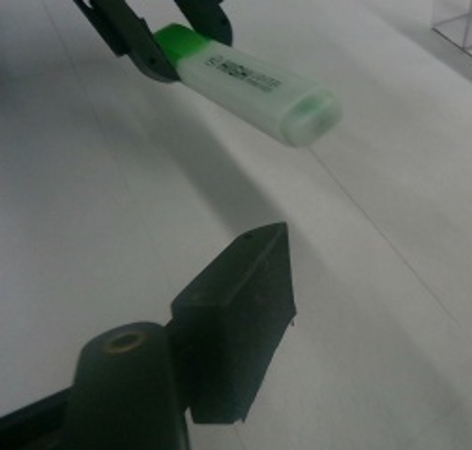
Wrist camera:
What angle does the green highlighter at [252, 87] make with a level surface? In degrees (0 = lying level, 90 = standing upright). 8°.
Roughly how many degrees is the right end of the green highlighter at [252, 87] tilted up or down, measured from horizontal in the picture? 28° down.
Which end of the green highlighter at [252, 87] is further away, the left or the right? The left end.
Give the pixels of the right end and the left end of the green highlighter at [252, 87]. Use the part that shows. [334, 130] and [153, 36]
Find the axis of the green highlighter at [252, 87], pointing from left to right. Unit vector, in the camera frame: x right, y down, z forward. [0.53, 0.47, -0.71]
